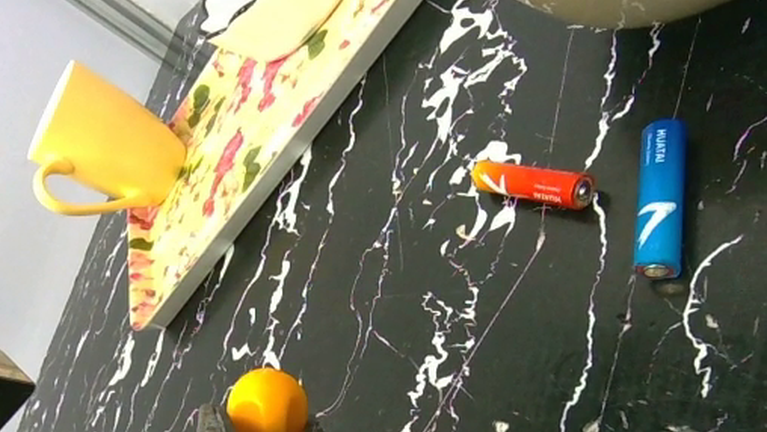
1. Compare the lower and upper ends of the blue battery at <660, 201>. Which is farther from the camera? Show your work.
Ends: upper <665, 120>; lower <655, 278>
Axis, lower to upper (right, down, forward): [0.17, -0.85, 0.49]
Result: upper
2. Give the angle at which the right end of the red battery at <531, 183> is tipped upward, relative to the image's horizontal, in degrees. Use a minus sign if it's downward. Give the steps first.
Ends: right <594, 194>; left <471, 173>
Result: -10
